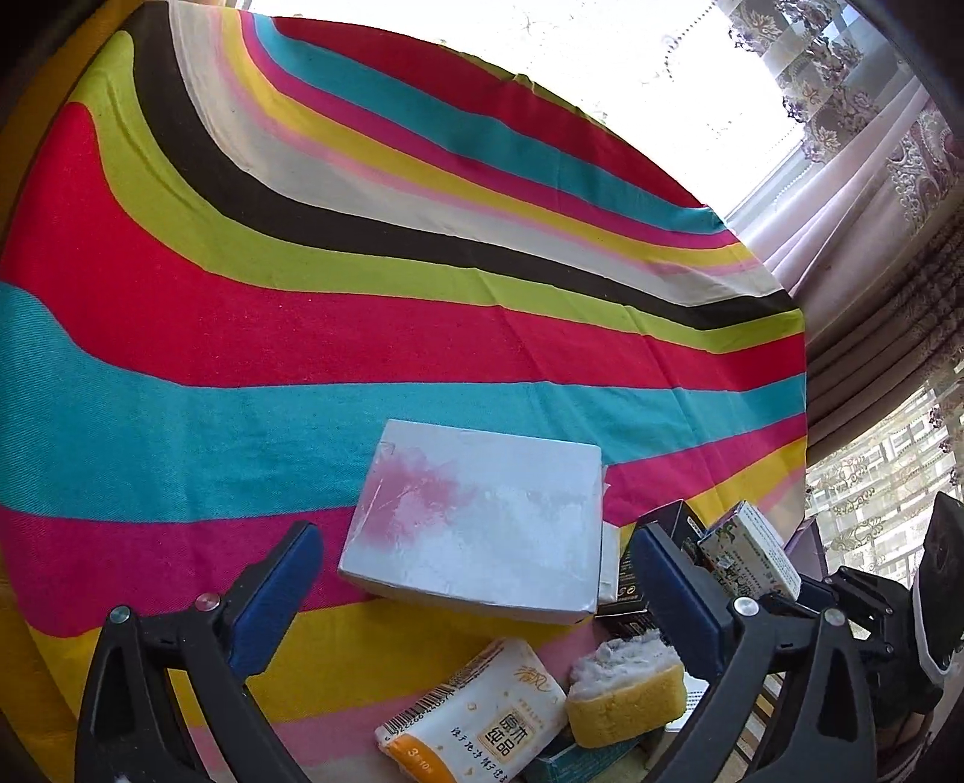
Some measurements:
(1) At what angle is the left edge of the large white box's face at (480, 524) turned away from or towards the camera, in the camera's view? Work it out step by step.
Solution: Normal (right, down, forward): x=-0.04, y=-0.64, z=-0.77
Result: away by 3°
